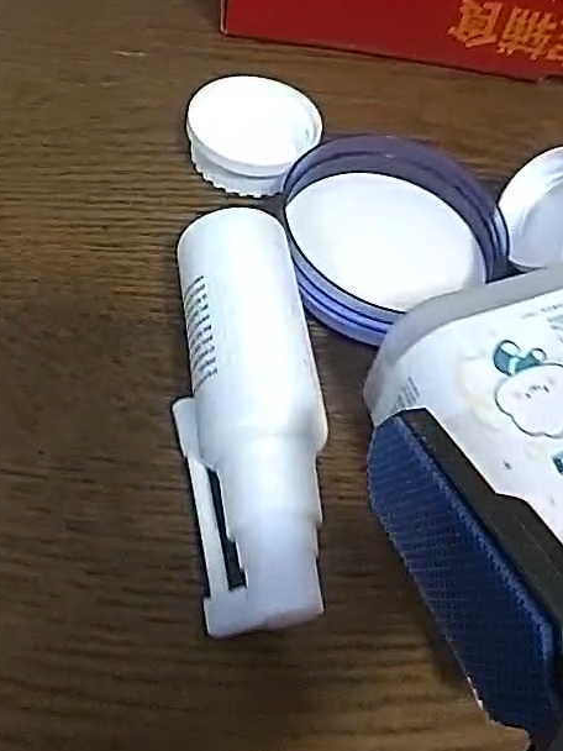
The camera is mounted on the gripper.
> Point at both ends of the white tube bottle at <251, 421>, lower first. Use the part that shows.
<267, 633> and <225, 207>
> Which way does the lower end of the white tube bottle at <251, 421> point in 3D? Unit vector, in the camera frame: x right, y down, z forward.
x=0.14, y=0.93, z=-0.33
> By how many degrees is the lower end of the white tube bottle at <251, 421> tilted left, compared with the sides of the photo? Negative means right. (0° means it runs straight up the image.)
-6
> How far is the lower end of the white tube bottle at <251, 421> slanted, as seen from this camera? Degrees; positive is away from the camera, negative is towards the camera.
-18
